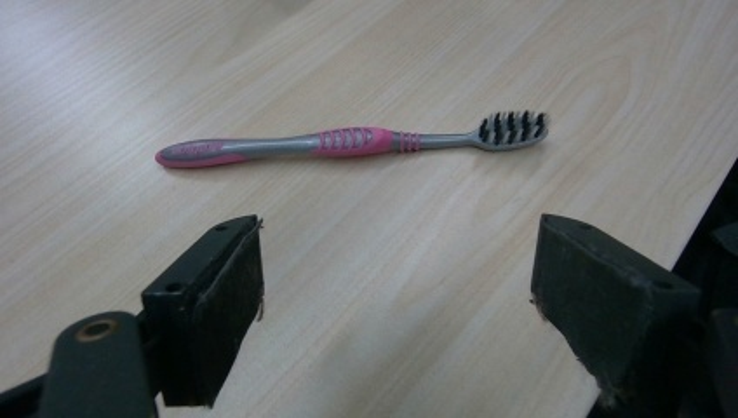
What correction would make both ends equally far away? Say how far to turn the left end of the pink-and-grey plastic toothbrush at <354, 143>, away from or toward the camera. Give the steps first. Ends: left <155, 154>; right <547, 133>
Axis, right to left (right, down, forward): x=-1.00, y=0.05, z=0.06
Result: Turn it 6 degrees toward the camera
